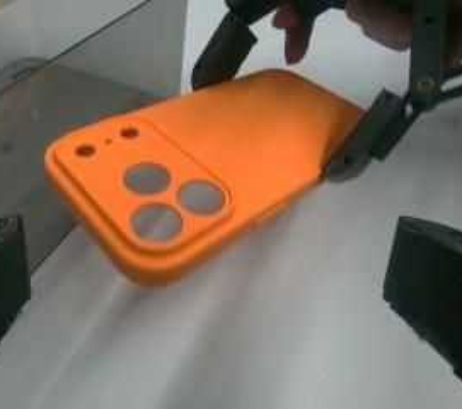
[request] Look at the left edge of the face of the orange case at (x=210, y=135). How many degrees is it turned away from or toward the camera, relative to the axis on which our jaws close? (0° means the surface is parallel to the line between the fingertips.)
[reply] 7° toward the camera
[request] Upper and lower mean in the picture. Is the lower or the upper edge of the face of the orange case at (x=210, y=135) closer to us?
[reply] the lower edge
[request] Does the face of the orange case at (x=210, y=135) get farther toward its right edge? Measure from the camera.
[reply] yes
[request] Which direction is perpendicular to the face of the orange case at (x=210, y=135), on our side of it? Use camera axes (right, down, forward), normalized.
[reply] [0.23, -0.68, -0.70]
